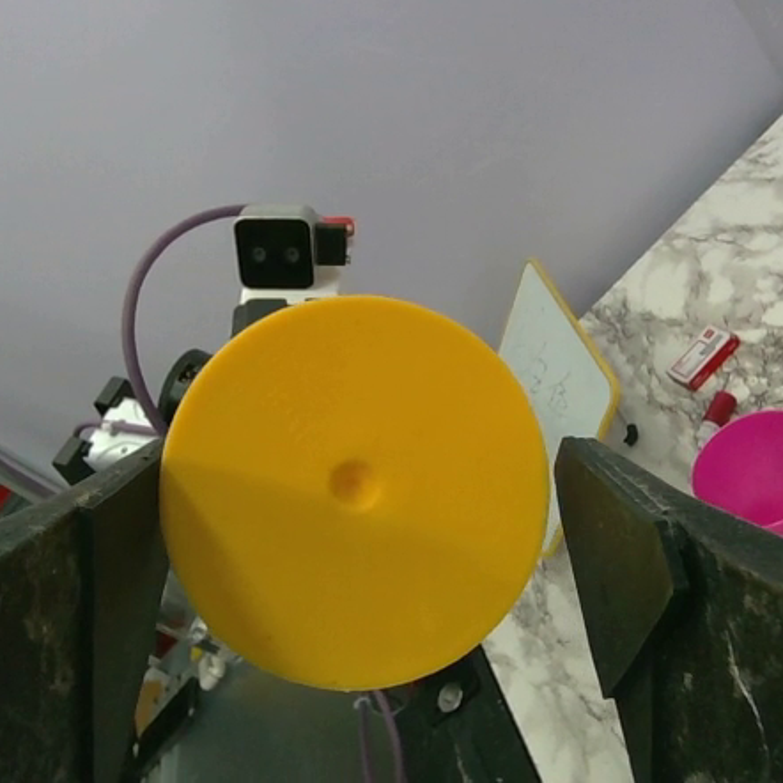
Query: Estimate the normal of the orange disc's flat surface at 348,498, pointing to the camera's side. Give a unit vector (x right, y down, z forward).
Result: [0.05, -0.03, -1.00]
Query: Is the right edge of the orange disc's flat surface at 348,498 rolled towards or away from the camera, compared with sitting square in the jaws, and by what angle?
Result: 3 degrees away from the camera
